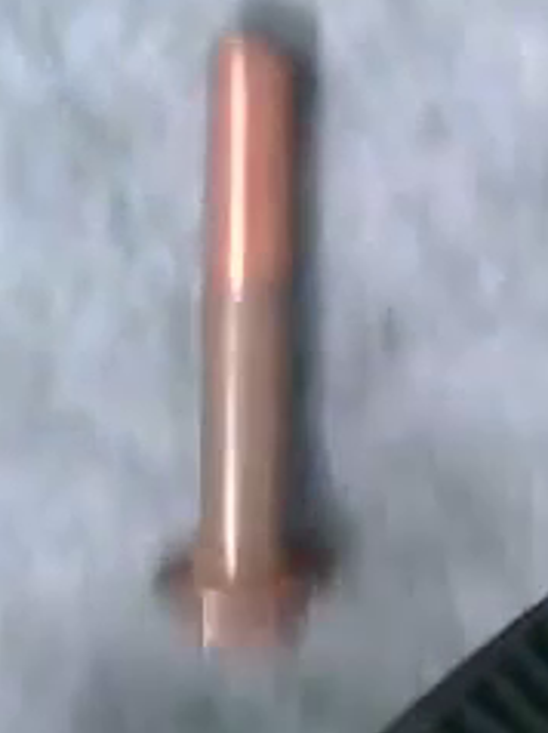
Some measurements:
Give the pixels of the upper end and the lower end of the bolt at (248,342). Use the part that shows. (251,37) and (244,647)
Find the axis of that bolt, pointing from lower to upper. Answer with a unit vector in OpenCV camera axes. (0.01, -0.93, -0.37)
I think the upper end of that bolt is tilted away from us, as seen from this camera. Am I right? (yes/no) no
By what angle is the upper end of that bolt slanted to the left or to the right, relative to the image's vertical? 1 degree right
